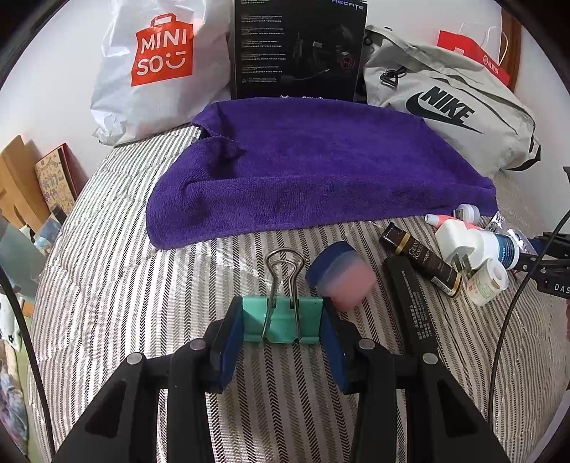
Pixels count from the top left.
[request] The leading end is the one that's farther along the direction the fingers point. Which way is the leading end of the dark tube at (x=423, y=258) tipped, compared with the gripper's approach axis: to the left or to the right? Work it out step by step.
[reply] Ends: left (x=384, y=229); right (x=460, y=290)
Axis, right to left (right, down, forward): [-0.72, -0.55, 0.43]
Fingers: [-0.02, -0.20, 0.98]
Result: Left
